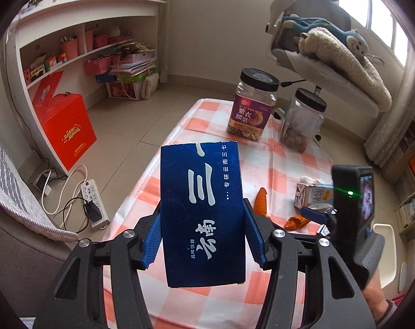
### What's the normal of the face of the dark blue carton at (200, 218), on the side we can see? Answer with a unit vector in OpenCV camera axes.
x=0.04, y=-0.25, z=-0.97

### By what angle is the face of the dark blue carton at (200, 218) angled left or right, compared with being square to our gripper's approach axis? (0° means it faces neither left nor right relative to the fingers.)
0 deg.

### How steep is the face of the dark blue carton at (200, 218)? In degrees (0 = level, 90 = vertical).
26 deg.

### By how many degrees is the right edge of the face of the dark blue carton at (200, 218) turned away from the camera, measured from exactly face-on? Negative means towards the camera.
0

